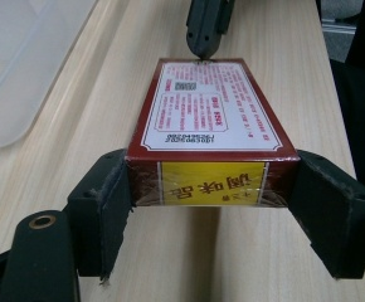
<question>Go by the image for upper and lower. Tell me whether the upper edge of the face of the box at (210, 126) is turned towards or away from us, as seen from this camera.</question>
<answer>Away</answer>
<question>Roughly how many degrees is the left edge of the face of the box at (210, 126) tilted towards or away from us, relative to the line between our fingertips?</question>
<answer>0°</answer>
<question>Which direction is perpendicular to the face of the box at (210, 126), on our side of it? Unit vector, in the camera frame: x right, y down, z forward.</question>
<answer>(-0.02, -0.78, -0.62)</answer>
